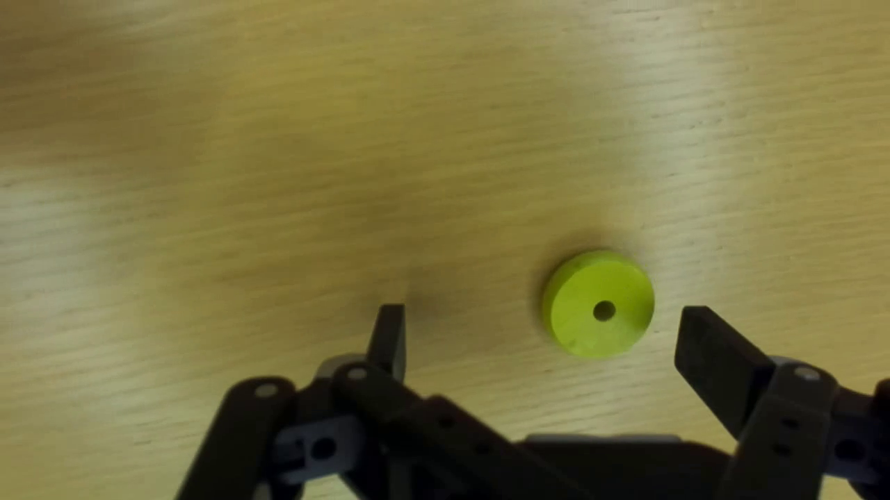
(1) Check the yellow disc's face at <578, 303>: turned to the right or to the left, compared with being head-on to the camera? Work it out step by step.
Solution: Normal (right, down, forward): [0.10, 0.28, -0.96]
Result: Right.
